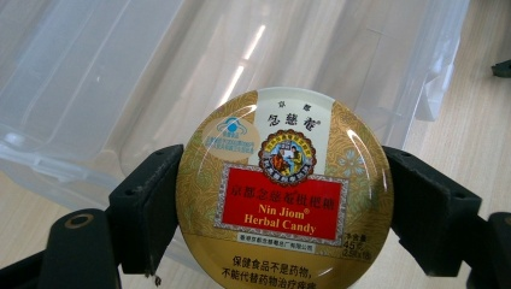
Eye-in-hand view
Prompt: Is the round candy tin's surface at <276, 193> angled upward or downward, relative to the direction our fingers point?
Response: Up

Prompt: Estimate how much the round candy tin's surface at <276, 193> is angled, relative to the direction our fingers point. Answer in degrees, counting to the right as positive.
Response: -3

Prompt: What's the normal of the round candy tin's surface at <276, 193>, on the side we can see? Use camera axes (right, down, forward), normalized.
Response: (-0.05, -0.05, -1.00)

